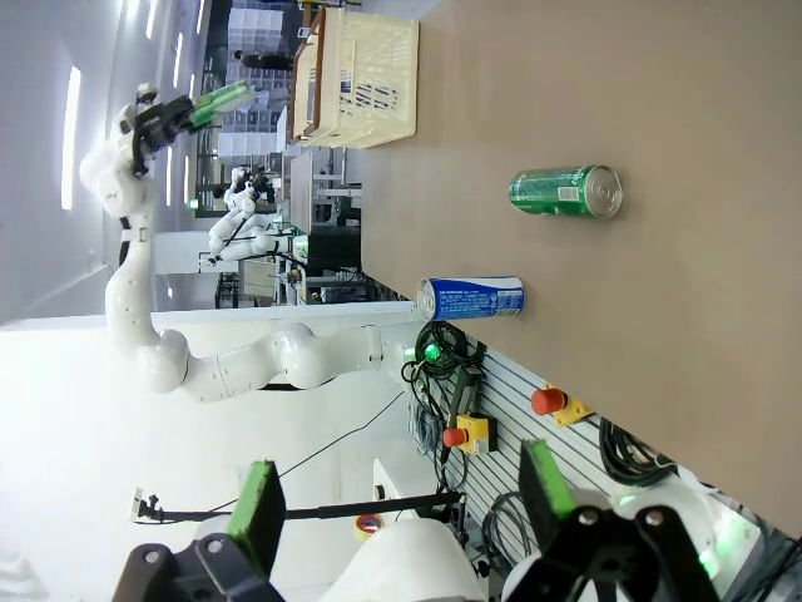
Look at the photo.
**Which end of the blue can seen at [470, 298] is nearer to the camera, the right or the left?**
Left

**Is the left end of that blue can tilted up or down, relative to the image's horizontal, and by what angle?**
1 degree down

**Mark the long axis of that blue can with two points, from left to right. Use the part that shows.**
[416, 299] and [524, 297]

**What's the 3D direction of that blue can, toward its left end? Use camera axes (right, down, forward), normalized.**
x=-0.97, y=0.03, z=-0.25

